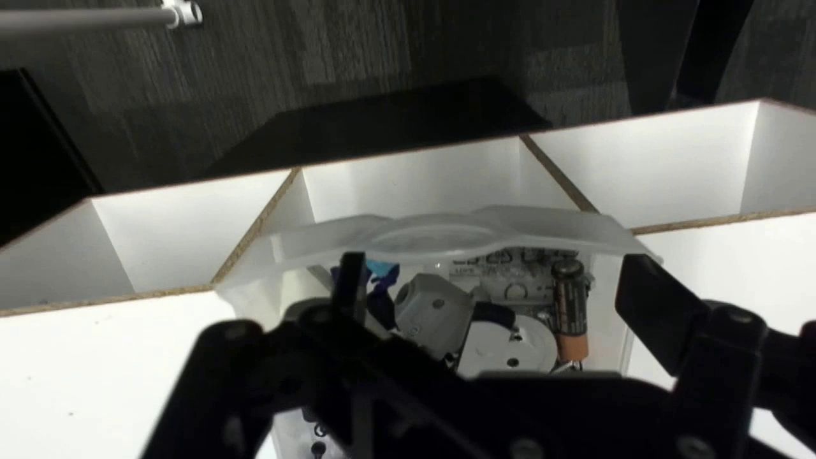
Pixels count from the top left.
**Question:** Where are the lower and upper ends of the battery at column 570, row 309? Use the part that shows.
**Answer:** column 572, row 361 and column 568, row 258

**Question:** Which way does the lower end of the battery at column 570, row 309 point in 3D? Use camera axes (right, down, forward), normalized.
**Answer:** [0.15, 0.93, 0.33]

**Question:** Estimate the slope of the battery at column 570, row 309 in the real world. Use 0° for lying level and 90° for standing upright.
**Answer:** 5 deg

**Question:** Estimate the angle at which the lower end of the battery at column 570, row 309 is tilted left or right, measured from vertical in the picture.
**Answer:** 2 deg right

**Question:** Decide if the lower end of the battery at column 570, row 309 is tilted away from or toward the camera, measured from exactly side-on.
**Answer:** Away

